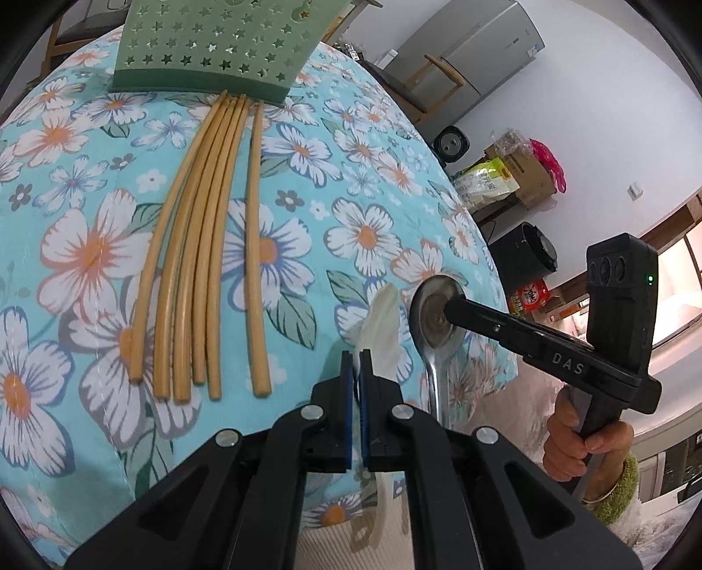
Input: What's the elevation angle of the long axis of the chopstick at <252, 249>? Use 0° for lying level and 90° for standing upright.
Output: 0°
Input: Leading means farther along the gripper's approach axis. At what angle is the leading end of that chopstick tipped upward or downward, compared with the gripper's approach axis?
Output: 52° upward
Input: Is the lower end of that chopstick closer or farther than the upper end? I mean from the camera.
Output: closer
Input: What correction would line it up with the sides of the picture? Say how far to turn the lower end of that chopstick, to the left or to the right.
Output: turn it 1° to the left
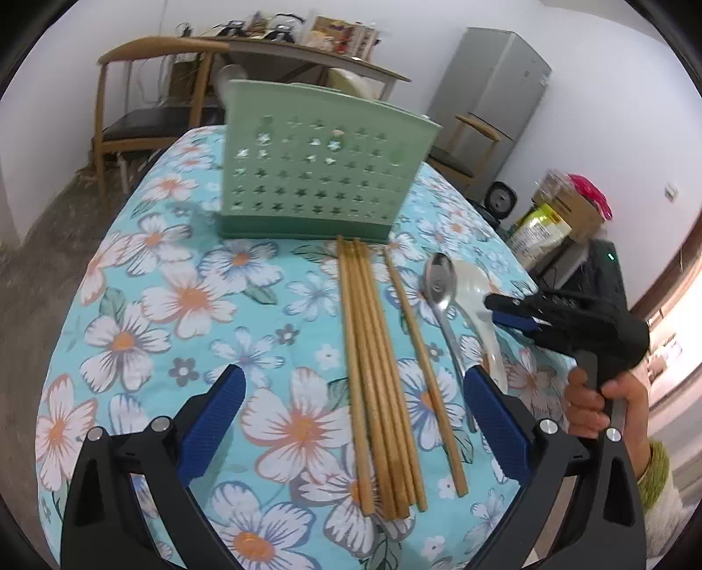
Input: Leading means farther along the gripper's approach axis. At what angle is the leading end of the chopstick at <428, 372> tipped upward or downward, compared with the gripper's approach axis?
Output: 35° upward
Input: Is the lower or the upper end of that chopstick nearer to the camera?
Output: the lower end
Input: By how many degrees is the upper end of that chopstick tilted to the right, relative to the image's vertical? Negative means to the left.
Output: -18
